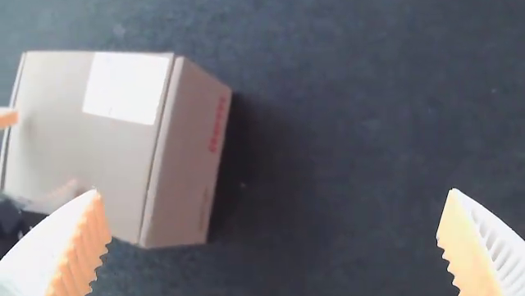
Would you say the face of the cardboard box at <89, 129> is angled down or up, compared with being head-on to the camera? up
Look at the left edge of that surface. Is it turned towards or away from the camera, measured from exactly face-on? away
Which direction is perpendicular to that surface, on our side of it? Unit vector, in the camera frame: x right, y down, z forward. (-0.32, -0.14, -0.94)
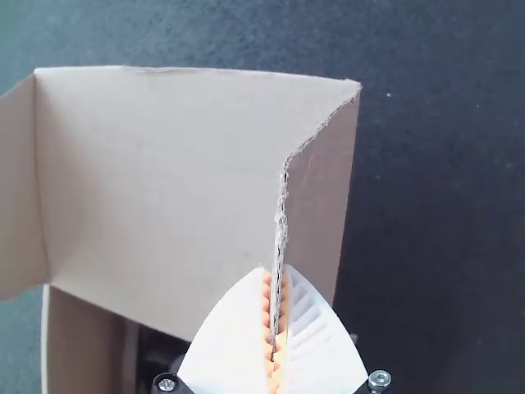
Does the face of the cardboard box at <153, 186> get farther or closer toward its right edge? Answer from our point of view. closer
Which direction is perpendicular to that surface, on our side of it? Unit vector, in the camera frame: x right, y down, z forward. (-0.36, 0.18, -0.92)
